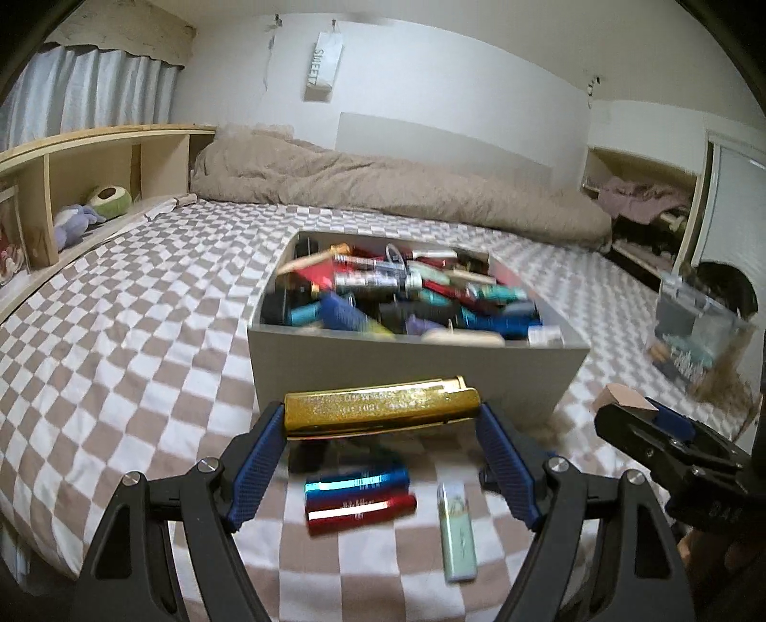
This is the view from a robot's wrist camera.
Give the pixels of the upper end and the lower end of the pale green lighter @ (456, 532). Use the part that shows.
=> (448, 481) and (463, 583)
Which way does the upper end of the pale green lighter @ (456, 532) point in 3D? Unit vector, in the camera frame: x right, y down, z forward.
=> x=-0.01, y=-0.47, z=0.88
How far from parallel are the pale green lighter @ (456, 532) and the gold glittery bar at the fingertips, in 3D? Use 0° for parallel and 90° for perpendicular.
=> 85 degrees
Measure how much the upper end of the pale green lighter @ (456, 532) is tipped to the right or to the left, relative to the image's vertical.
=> 8 degrees to the left
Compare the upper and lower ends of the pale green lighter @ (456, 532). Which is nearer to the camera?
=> the lower end
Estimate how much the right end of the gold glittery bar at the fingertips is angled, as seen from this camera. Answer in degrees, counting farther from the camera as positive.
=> 2
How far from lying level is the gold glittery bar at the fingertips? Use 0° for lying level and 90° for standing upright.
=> 11 degrees
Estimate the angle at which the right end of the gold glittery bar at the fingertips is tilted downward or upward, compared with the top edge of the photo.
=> 6 degrees upward
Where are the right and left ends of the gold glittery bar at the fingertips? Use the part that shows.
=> (480, 397) and (283, 417)
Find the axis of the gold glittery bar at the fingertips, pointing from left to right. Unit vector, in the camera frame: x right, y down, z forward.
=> x=0.99, y=-0.09, z=0.07
